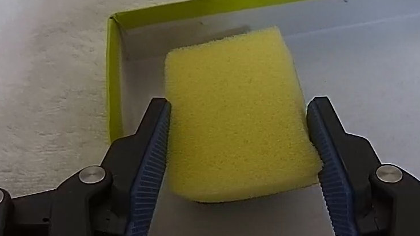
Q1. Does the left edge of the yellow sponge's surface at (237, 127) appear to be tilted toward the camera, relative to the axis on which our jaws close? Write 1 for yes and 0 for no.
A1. 0

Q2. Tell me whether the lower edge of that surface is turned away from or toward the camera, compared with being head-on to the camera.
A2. toward

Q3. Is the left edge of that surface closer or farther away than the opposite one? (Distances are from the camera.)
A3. farther away

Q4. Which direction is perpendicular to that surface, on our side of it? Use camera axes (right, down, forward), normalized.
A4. x=-0.22, y=-0.41, z=-0.89

